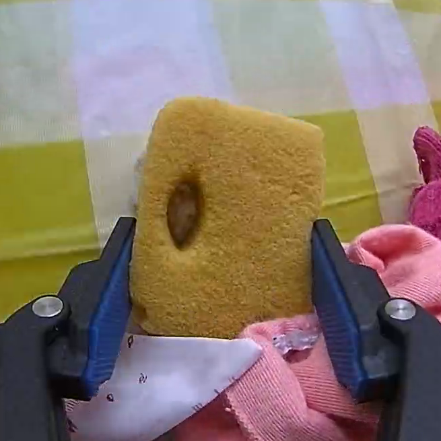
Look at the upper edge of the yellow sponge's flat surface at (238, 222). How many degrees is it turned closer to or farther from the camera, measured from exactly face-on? Closer to the camera by 1°
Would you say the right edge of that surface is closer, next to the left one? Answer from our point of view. No
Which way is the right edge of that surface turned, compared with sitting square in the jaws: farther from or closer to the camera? Farther from the camera
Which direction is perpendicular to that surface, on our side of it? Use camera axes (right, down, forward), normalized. [0.16, 0.02, -0.99]
